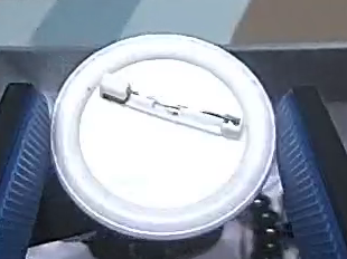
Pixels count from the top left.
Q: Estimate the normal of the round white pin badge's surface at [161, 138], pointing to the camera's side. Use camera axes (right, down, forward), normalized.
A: x=-0.01, y=-0.31, z=-0.95
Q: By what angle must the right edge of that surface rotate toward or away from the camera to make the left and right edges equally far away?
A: Turn it away from the camera by 1 deg
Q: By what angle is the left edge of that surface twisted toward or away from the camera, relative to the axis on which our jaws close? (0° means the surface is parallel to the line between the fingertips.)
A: Away from the camera by 1 deg
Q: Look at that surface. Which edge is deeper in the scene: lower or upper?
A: The upper edge
